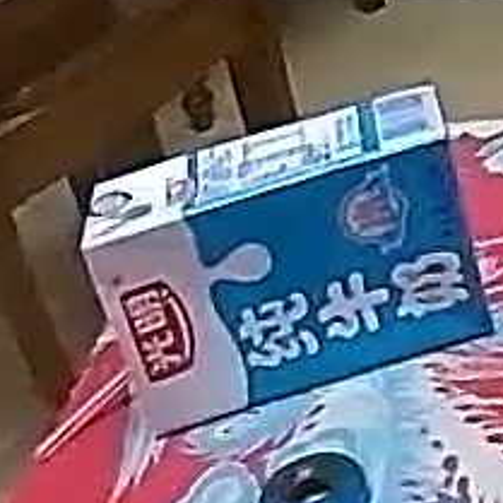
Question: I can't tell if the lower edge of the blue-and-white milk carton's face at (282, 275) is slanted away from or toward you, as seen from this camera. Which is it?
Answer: away

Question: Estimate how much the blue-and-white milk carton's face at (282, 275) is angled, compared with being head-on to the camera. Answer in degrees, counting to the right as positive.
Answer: 3

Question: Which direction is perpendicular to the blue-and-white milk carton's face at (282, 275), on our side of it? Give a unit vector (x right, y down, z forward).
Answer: [0.02, 0.47, -0.88]

